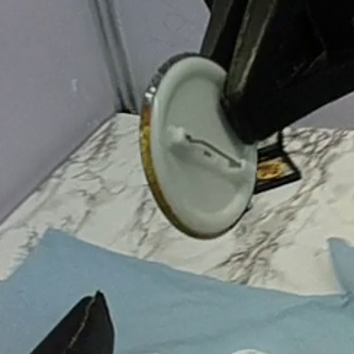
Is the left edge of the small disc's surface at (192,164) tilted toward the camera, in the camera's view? Yes.
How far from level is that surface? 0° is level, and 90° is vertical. 73°.
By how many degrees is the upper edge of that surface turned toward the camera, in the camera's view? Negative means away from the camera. -7
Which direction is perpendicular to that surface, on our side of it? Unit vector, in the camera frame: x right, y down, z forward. x=0.73, y=-0.06, z=-0.69
